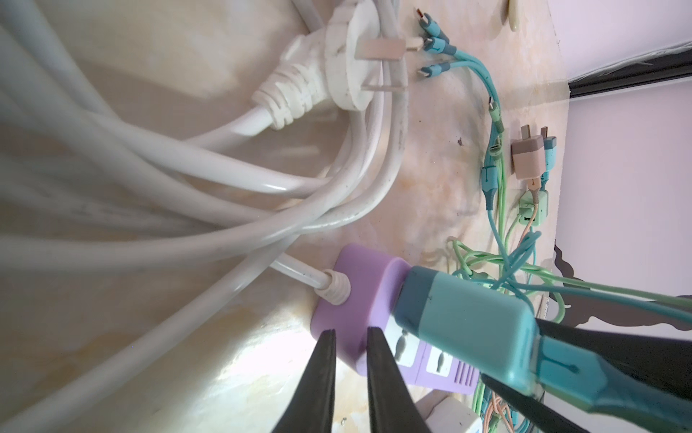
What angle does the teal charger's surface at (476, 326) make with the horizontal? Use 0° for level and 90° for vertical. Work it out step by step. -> Normal (right, down, forward): [-0.51, -0.41, -0.76]
Up: [0.66, 0.10, -0.74]
Result: 79°
